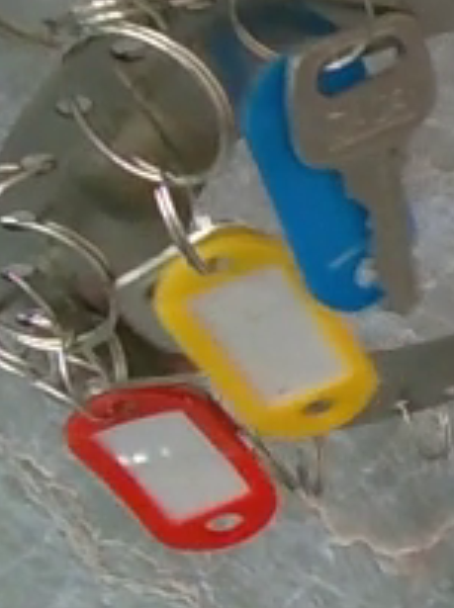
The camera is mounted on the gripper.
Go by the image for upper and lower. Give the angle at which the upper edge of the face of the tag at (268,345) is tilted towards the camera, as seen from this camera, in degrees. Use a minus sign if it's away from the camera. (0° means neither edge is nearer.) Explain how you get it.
Normal (right, down, forward): (0.16, 0.61, -0.77)
Result: 40
